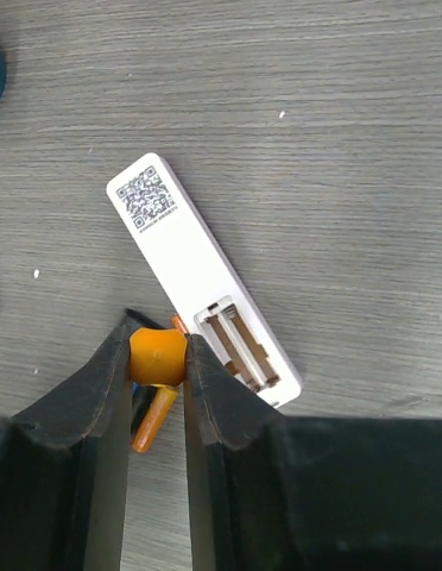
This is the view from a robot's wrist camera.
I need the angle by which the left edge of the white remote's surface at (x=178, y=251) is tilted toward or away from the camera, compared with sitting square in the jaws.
Away by 17°
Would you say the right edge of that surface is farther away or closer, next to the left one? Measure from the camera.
Closer
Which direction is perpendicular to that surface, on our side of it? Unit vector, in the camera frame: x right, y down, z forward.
[-0.18, 0.03, -0.98]
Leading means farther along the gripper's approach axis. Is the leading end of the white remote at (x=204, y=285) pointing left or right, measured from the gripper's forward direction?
Left
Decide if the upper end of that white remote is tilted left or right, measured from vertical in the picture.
Left
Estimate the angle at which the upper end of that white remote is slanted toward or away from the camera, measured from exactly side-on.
Away by 3°
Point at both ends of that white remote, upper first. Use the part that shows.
(x=125, y=168) and (x=285, y=405)
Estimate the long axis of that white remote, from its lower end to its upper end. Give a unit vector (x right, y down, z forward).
[-0.56, -0.83, 0.03]
